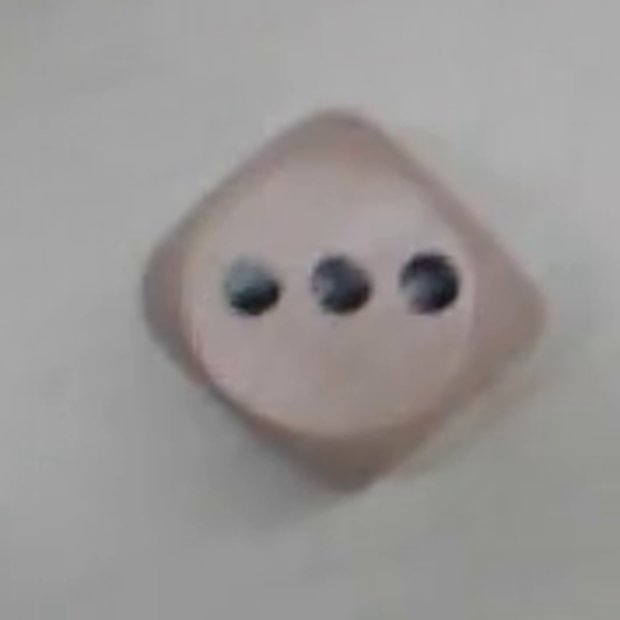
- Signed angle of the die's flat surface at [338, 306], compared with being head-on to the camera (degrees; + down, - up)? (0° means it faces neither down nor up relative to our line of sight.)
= -11
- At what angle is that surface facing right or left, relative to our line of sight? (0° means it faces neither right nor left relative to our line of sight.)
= 8° left
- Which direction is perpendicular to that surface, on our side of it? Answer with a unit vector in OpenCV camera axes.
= x=-0.15, y=-0.18, z=-0.97
